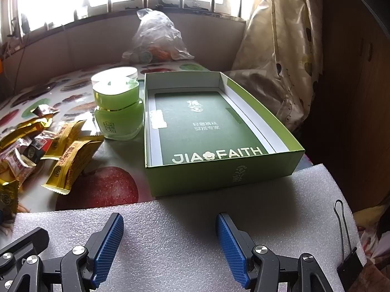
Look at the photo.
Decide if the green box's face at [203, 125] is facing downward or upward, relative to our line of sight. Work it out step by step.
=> Normal (right, down, forward): (0.07, -0.77, -0.64)
Result: Up
